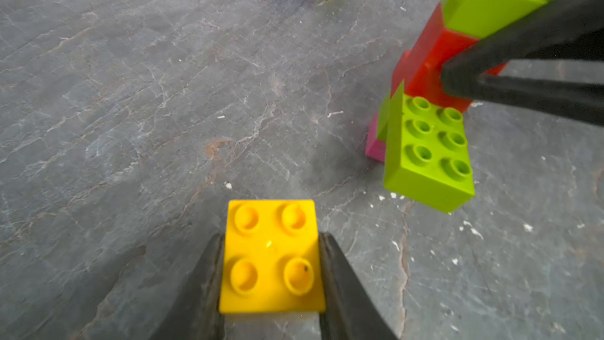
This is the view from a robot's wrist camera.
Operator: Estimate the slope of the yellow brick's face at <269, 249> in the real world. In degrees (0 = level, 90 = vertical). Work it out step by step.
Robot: Normal (right, down, forward): (0.12, -0.48, -0.87)
Up: (0.19, -0.46, -0.86)
Result: 4 degrees
